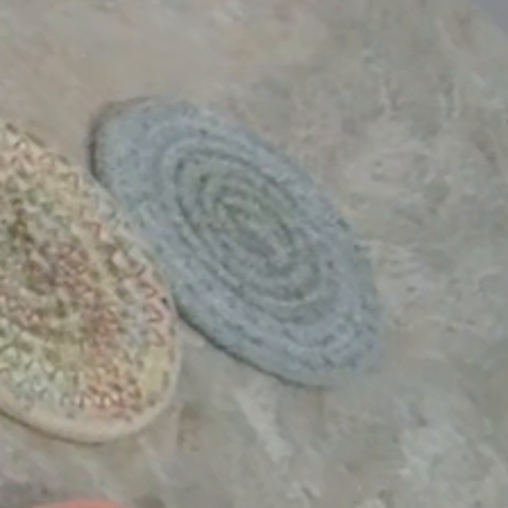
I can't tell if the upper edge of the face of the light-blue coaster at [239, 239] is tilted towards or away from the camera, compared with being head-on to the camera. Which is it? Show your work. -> Normal (right, down, forward): x=0.65, y=-0.56, z=-0.52
Result: Away.
